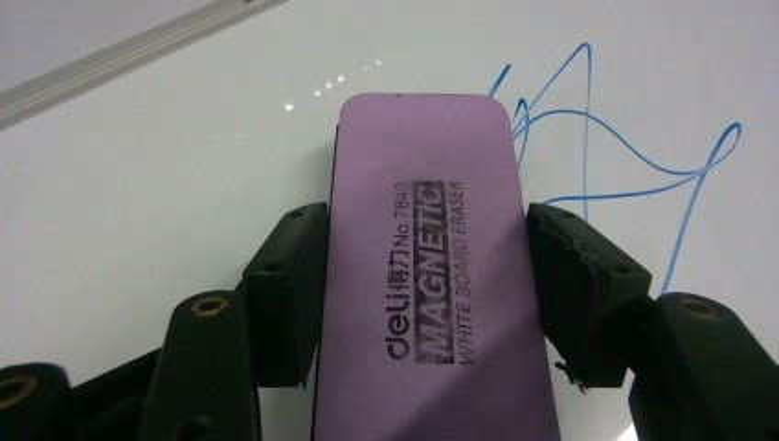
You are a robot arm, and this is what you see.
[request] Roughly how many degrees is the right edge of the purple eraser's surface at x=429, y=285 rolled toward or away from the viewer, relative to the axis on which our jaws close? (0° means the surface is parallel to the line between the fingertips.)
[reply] 0°
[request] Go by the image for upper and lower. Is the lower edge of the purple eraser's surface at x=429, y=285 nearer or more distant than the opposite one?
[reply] nearer
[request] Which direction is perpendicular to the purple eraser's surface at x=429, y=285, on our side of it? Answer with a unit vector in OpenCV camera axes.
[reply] (0.01, -0.43, -0.90)
